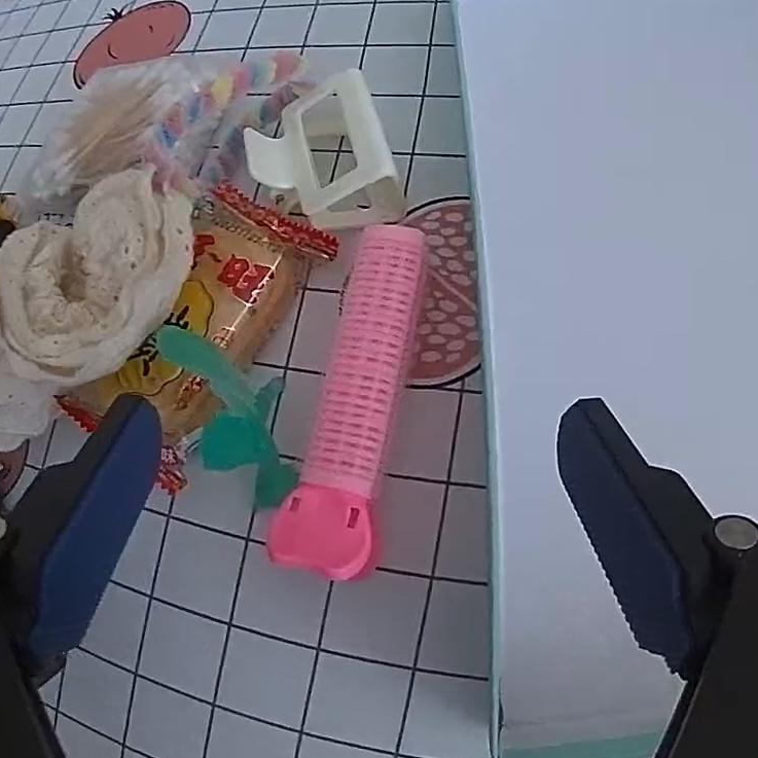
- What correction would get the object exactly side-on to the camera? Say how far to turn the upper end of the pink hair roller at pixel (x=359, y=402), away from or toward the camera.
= Turn it toward the camera by 14°.
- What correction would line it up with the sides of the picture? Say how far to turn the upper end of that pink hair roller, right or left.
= Turn it left by 12°.
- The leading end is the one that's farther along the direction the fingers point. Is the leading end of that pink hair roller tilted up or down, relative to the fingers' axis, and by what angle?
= Up by 46°.
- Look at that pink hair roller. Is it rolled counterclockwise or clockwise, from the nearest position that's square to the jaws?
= Clockwise.
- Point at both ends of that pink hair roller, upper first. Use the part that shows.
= (x=396, y=224) and (x=320, y=578)
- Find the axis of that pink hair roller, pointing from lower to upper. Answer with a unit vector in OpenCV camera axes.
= x=0.19, y=-0.94, z=0.27
